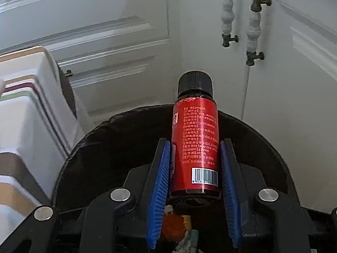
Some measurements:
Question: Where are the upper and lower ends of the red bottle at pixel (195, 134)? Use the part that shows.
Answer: (194, 70) and (196, 198)

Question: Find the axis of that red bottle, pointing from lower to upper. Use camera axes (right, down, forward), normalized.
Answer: [0.05, -0.86, 0.51]

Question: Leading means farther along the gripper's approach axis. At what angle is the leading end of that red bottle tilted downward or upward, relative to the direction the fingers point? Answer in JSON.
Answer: {"direction": "up", "degrees": 35}

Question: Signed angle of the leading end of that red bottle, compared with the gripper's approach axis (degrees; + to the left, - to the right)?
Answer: 1

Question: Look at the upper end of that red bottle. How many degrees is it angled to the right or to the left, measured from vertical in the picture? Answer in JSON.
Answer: {"direction": "left", "degrees": 1}

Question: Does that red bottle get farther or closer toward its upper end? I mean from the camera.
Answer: farther

